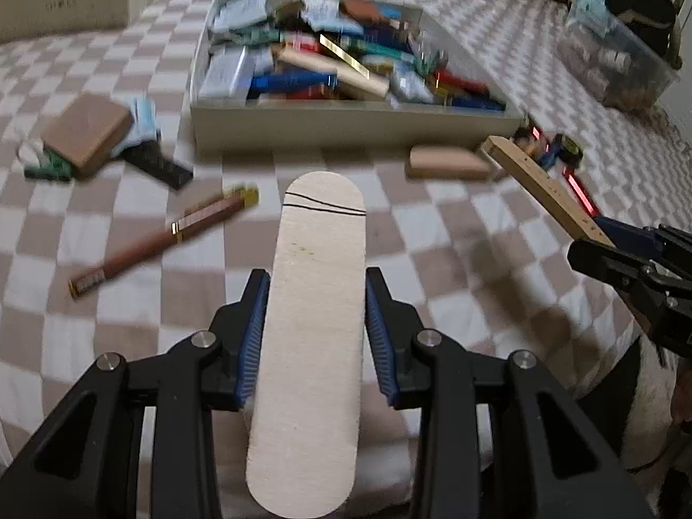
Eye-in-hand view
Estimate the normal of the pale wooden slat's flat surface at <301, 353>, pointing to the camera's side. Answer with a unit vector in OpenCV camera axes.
(0.13, -0.46, -0.88)

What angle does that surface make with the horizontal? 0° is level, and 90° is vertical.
7°

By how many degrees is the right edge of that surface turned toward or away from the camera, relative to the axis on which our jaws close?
away from the camera by 2°

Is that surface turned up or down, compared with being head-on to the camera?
up

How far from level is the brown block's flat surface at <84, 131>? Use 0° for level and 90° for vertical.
5°

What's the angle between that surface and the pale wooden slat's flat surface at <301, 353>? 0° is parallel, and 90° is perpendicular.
9°

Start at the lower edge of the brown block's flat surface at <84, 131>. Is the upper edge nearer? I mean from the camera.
nope

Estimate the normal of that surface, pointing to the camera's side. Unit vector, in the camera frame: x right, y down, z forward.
(0.19, -0.33, -0.92)

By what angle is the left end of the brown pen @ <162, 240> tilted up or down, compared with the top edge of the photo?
down by 28°

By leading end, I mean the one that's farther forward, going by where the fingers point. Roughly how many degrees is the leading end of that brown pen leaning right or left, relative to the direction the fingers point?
right by 50°

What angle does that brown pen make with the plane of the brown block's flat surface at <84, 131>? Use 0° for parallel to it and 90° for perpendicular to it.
10°

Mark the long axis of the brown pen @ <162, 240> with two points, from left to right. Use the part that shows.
<68, 292> and <258, 190>

